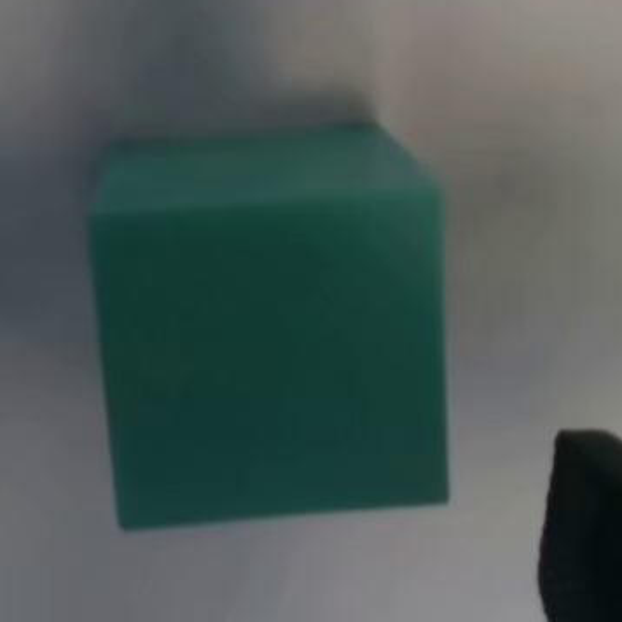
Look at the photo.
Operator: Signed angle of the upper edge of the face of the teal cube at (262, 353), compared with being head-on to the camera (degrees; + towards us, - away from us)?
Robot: 22
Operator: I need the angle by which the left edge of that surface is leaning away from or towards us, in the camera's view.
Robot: 5° towards us.
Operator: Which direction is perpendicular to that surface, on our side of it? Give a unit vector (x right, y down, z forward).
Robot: (0.12, 0.33, -0.94)
